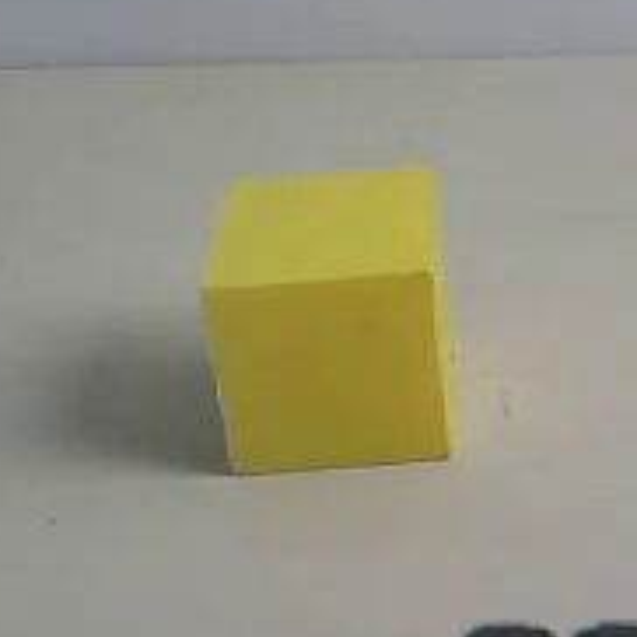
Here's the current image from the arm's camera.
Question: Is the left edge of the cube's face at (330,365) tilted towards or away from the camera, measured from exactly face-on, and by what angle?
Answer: 7° away from the camera

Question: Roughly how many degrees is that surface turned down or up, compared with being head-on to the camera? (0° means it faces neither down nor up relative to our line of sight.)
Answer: 31° down

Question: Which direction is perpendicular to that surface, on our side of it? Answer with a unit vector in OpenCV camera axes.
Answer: x=-0.11, y=0.49, z=-0.86

